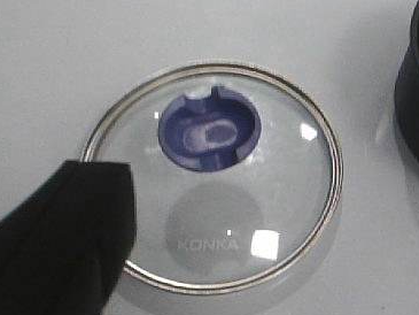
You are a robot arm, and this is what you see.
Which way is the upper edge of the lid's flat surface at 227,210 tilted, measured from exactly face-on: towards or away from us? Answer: away from us
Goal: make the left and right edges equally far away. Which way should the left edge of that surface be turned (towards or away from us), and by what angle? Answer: turn it 2 degrees towards us
